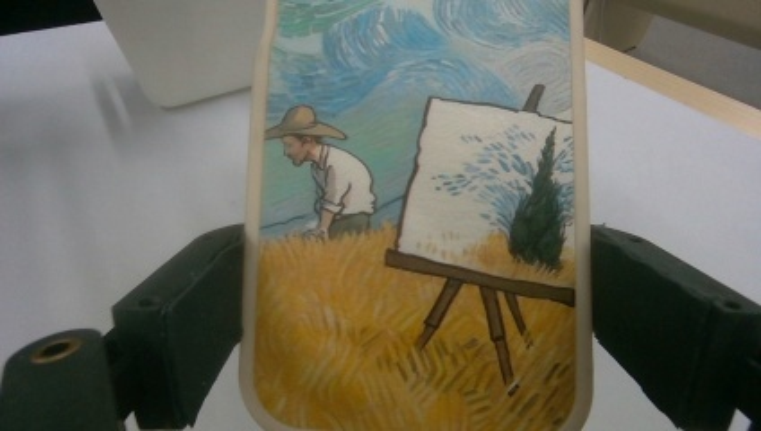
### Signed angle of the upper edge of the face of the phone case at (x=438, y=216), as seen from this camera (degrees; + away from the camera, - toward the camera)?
6

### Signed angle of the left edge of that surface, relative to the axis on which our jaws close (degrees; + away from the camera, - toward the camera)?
0

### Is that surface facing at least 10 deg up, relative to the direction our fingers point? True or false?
true

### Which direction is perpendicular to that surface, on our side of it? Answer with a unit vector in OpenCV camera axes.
x=0.01, y=-0.10, z=-1.00

